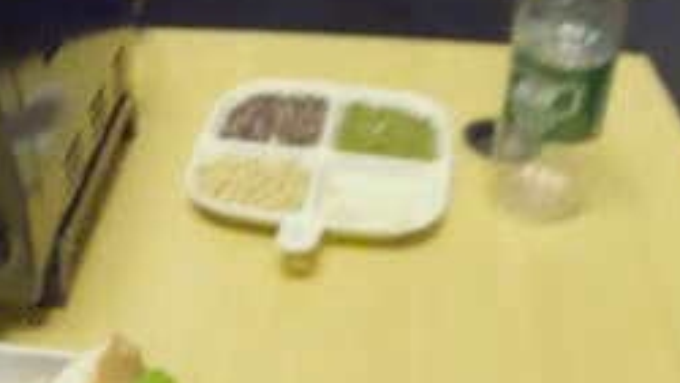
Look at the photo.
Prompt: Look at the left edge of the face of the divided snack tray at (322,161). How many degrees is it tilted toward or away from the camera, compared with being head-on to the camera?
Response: 7 degrees toward the camera

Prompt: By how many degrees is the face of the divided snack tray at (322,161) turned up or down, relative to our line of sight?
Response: 55 degrees up

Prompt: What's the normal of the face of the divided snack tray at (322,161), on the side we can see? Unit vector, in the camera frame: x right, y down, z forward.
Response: x=0.09, y=-0.79, z=-0.61

